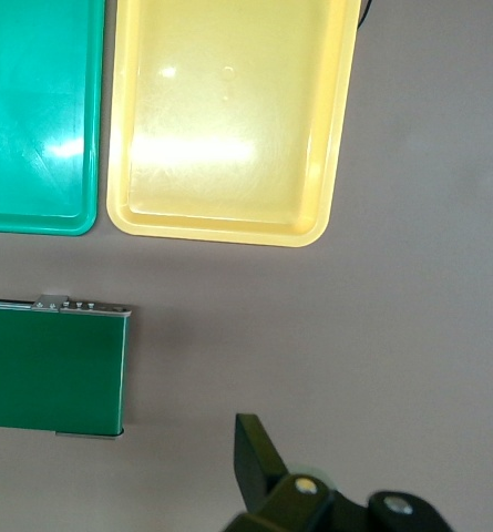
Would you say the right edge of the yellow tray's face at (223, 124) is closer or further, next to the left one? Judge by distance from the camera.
further
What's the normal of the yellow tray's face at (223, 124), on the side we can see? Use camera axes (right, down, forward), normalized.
(0.21, 0.18, -0.96)
